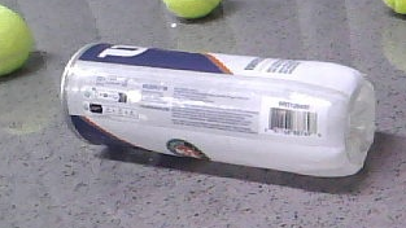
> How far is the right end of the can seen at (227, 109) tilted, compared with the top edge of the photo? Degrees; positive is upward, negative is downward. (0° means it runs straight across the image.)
-7
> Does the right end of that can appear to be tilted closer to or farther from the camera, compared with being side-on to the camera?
Closer
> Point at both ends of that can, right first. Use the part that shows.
(374, 128) and (61, 89)
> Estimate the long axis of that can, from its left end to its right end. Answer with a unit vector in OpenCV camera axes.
[0.91, 0.11, -0.39]
